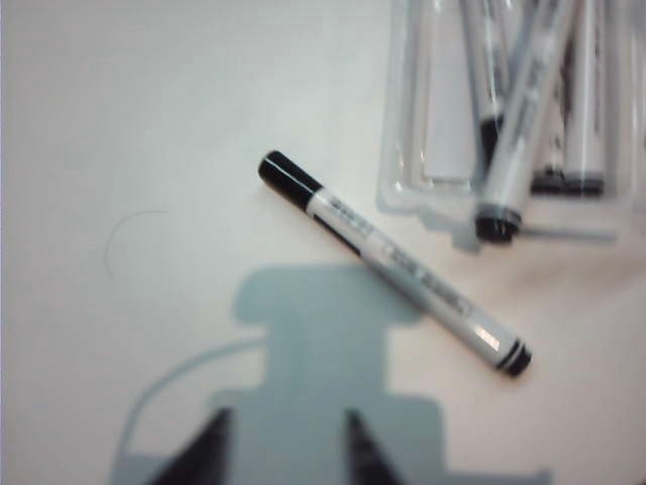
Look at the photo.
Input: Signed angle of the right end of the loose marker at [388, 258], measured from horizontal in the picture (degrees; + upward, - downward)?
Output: -39
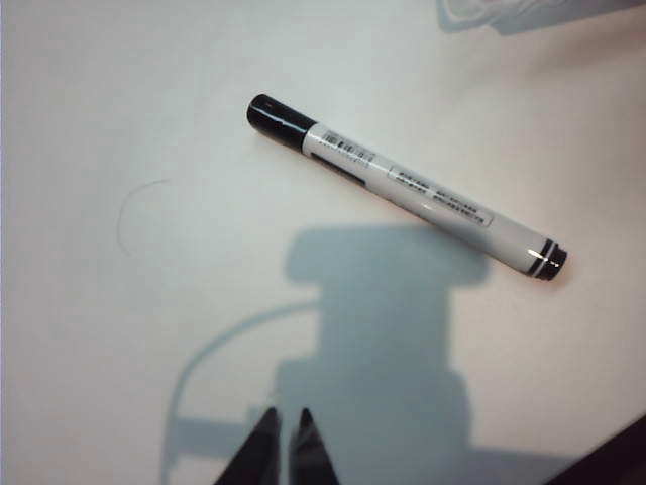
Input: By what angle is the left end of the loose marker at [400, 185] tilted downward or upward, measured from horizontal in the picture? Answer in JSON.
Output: {"direction": "up", "degrees": 28}
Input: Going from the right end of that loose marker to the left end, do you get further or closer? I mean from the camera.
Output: further
